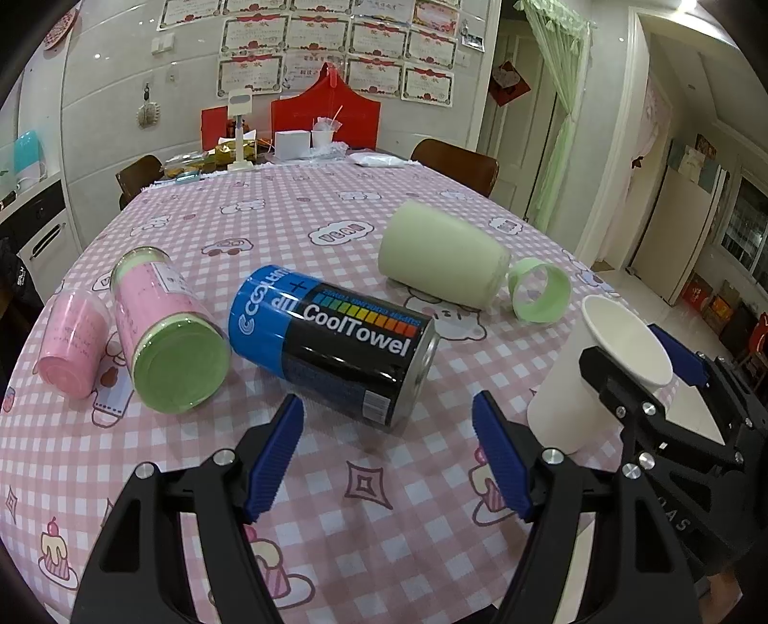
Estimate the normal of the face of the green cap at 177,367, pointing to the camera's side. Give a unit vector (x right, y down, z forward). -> (0.76, 0.45, -0.47)
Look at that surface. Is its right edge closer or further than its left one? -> Further.
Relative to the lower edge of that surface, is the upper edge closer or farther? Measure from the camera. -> Closer.
